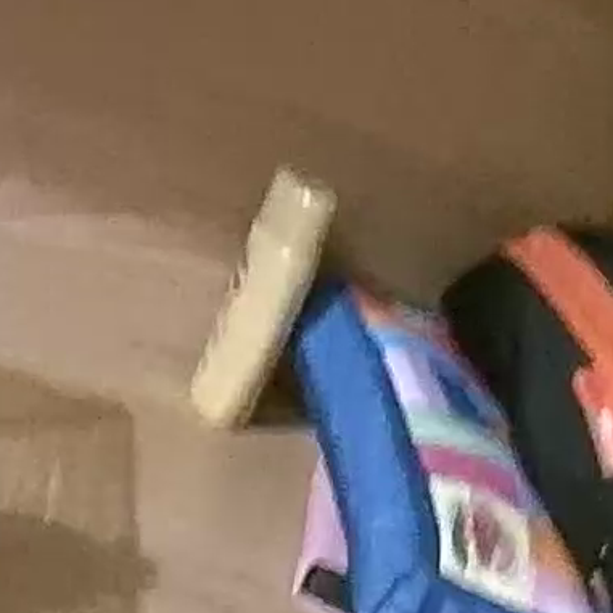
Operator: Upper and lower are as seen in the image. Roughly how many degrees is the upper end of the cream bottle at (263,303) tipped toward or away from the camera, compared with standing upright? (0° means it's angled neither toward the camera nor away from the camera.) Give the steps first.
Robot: Ends: upper (315,180); lower (208,426)
Axis, lower to upper (right, down, forward): (0.41, -0.84, -0.34)
Up: (0.40, -0.86, -0.32)
Result: 1° toward the camera
